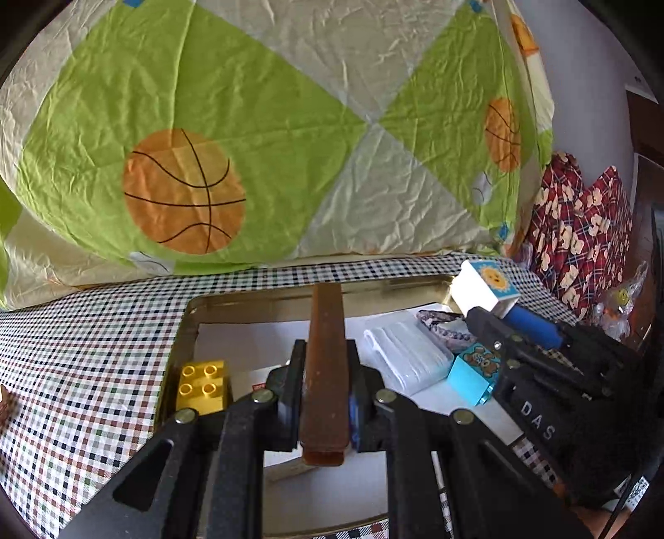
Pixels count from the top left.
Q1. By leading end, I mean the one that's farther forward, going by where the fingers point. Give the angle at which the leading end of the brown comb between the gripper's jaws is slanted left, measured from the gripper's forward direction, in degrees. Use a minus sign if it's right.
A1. -1

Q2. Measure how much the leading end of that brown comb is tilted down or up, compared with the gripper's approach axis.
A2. Up by 17°.

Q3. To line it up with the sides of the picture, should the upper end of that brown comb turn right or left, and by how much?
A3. Turn it left by 1°.

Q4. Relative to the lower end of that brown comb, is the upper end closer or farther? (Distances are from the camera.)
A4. Farther.

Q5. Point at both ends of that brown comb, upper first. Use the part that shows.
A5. (327, 283) and (325, 466)

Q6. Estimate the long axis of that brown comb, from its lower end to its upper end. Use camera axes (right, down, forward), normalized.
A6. (-0.01, -0.48, 0.88)

